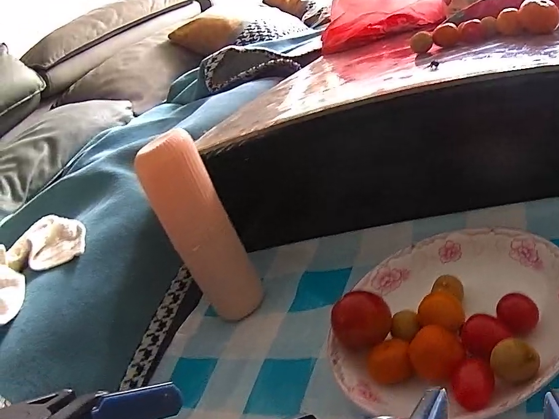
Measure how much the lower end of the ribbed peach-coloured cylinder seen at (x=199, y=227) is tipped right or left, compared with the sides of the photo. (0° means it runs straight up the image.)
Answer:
26° right.
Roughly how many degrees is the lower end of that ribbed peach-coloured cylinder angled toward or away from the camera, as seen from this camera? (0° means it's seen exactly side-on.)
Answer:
21° away from the camera.
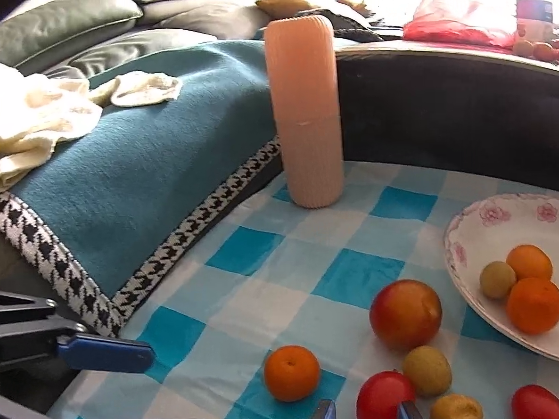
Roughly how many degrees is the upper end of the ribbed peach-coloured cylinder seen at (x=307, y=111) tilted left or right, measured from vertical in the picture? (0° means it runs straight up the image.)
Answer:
5° left.
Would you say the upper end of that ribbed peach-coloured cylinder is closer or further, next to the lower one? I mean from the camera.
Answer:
Closer.
